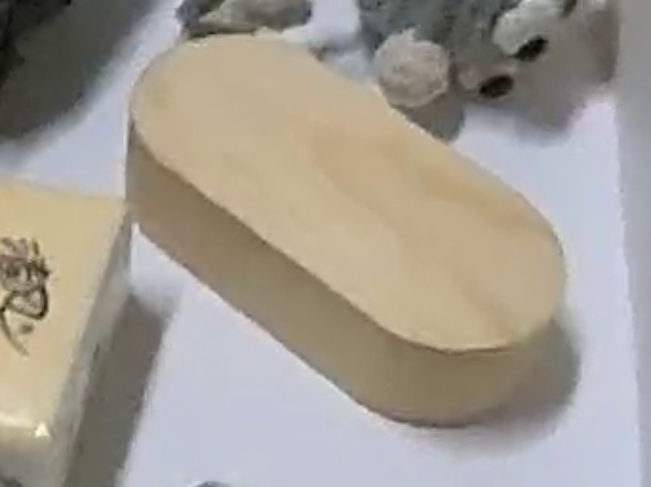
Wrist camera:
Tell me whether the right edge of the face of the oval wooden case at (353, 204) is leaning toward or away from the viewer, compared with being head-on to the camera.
Away
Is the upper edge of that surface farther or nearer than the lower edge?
Farther
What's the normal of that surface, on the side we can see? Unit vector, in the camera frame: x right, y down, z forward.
(0.12, -0.63, -0.77)
